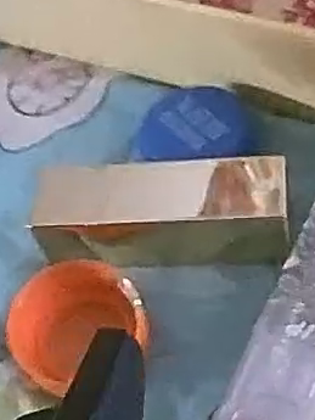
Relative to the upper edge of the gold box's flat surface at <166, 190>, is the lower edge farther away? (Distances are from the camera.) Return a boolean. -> false
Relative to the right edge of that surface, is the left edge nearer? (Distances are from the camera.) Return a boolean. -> false
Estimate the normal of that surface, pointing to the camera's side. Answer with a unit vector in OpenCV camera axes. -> x=-0.21, y=-0.55, z=-0.81
